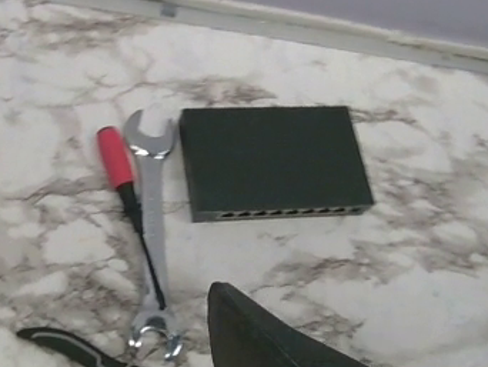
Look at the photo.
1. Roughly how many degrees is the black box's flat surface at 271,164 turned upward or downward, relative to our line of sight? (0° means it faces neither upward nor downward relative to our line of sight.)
Up by 28°
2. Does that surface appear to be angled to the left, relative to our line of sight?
No
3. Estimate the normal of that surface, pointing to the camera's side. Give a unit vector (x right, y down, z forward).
[0.32, -0.41, -0.85]
